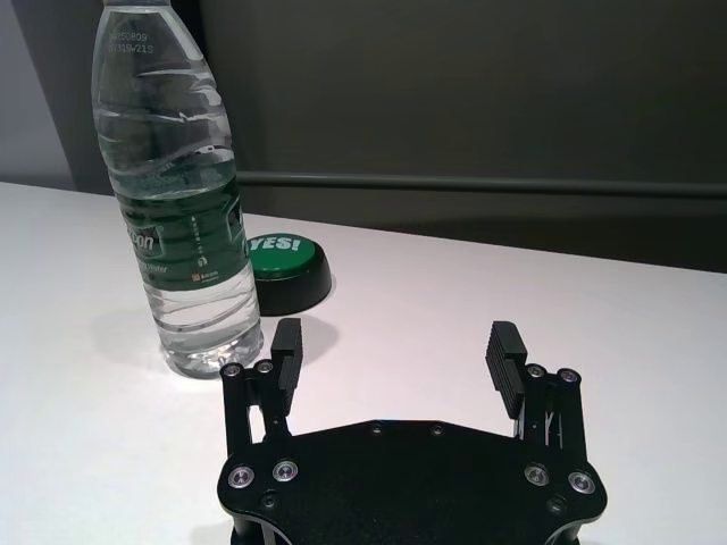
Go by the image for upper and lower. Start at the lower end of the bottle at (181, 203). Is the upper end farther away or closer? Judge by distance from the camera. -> closer
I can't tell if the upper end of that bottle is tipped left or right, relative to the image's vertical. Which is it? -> left
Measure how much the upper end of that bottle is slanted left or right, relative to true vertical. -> 0°
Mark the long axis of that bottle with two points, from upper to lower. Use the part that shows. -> (137, 0) and (218, 375)
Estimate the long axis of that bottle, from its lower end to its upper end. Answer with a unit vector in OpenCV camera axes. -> (0.00, -0.87, -0.49)
